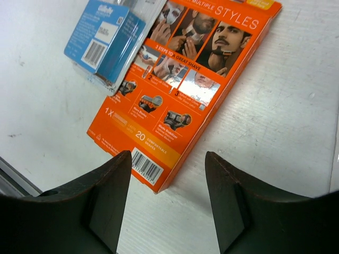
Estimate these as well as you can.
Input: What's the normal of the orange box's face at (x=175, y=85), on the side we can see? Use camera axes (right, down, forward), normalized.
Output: [-0.35, -0.08, -0.93]
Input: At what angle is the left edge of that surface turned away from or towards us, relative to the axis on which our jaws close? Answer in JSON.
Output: {"direction": "away", "degrees": 21}
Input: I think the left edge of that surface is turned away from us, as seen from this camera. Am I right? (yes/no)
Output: yes
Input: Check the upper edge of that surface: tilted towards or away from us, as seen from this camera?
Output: away
